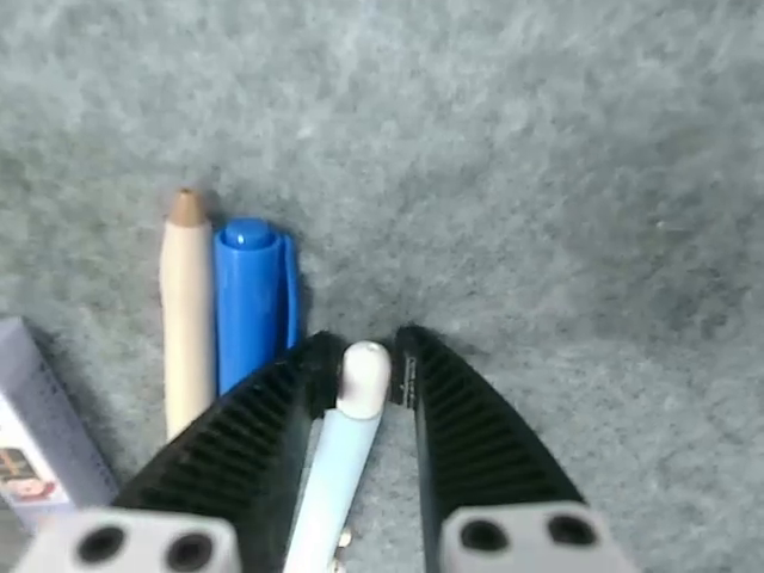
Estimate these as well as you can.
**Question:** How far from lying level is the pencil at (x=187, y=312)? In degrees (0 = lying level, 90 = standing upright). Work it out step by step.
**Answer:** Ends: lower (x=188, y=439); upper (x=186, y=188)
Axis, upper to lower (right, down, forward): [-0.14, 0.89, 0.43]
Up: [-0.04, 0.53, -0.85]
Result: 6 degrees

